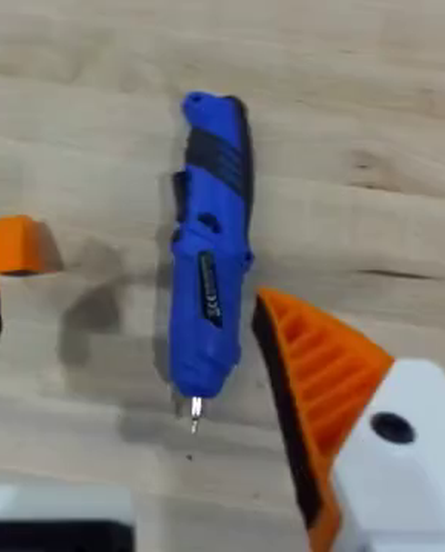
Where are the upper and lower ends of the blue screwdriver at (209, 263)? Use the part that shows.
(224, 93) and (195, 431)

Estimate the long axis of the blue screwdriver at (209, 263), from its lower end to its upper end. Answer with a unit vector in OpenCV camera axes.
x=0.08, y=-0.99, z=0.08

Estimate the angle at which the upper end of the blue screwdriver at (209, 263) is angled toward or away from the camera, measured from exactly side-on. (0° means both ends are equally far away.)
Away by 6°

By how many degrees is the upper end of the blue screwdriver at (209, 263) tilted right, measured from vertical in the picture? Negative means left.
5

